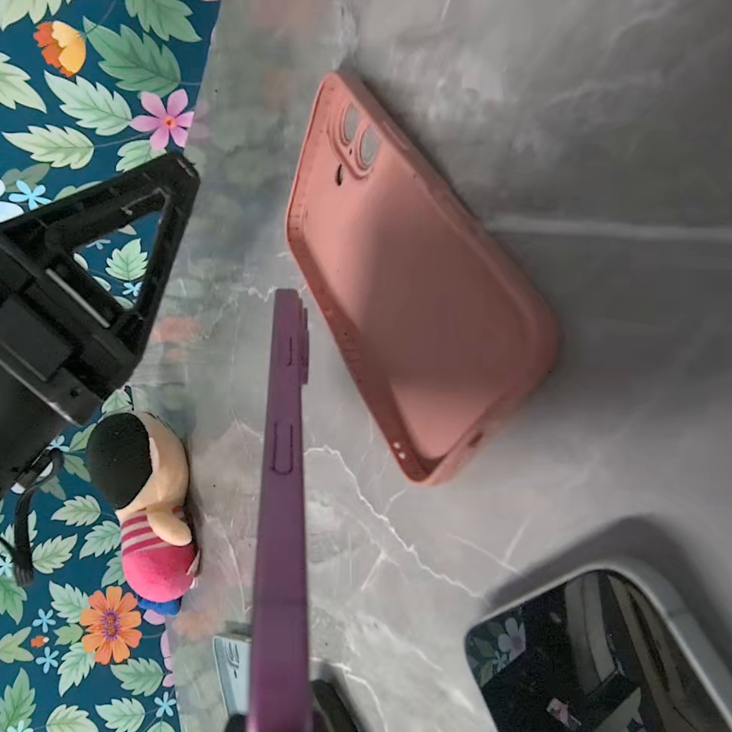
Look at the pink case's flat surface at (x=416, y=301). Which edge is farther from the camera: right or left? The left edge.
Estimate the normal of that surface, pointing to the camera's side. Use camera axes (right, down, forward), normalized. [-0.83, 0.05, -0.56]
